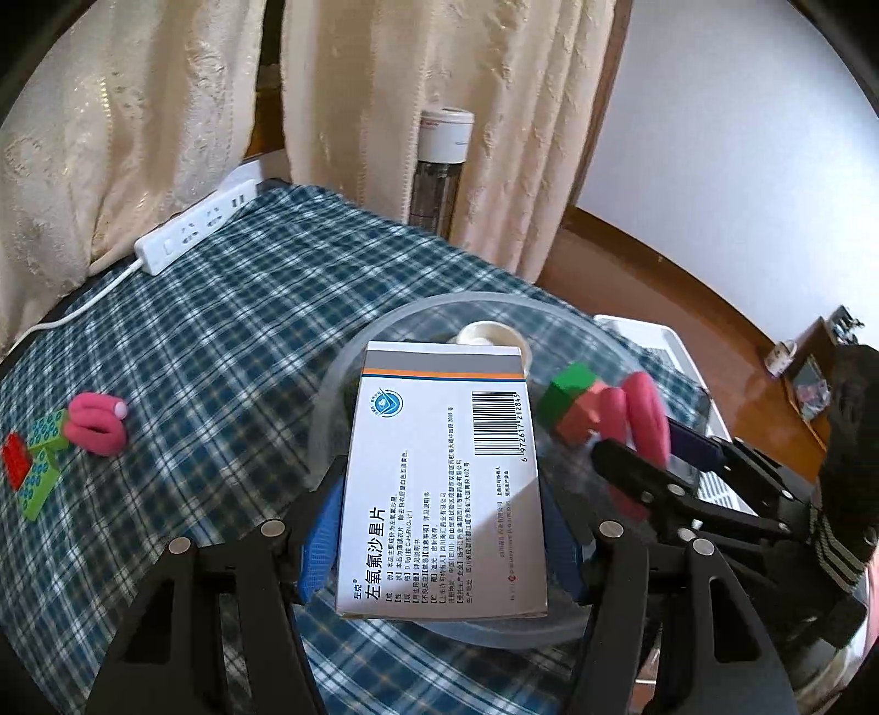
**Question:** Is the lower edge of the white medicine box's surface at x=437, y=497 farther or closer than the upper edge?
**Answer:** Closer.

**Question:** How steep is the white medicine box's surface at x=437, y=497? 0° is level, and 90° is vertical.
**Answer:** 4°.

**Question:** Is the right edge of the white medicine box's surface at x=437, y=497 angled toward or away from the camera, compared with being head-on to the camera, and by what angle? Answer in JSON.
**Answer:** {"direction": "away", "degrees": 3}

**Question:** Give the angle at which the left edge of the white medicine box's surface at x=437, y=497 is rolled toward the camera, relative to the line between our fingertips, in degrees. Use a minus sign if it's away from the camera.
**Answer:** 3

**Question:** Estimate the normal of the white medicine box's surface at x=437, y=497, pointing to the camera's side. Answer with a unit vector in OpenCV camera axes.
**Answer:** (0.06, -0.63, -0.78)

